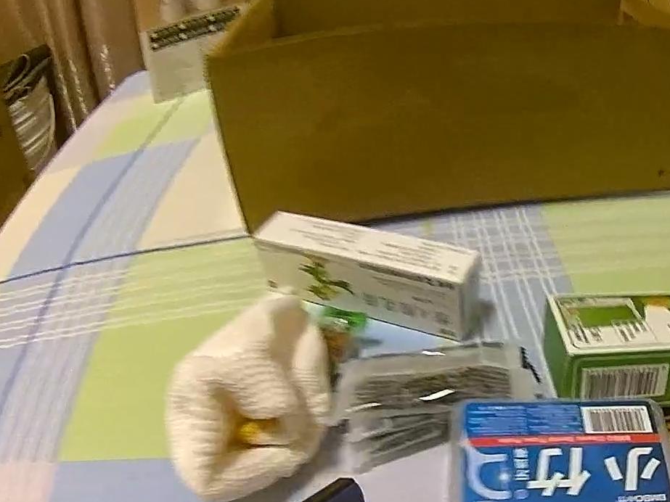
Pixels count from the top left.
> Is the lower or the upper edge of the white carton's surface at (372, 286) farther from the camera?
lower
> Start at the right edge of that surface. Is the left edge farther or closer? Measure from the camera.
farther
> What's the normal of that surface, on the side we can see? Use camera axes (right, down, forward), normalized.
[-0.53, 0.52, -0.67]
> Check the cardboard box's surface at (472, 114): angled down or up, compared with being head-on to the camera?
down
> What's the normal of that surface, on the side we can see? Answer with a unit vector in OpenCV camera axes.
[0.02, 0.63, -0.78]
